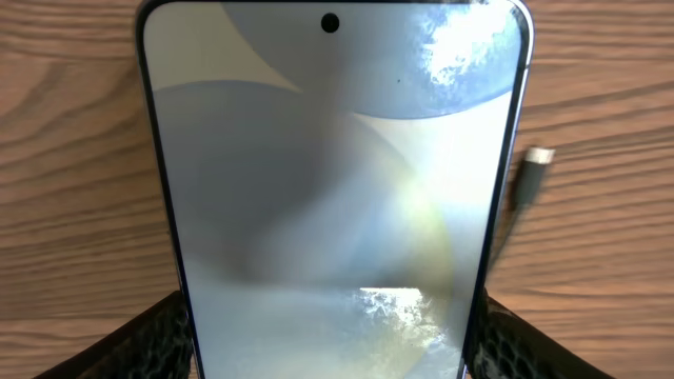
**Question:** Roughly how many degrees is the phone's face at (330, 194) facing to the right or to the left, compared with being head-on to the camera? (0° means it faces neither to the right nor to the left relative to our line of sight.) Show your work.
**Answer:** Normal (right, down, forward): [-0.03, 0.32, -0.95]
Result: 3° to the left.

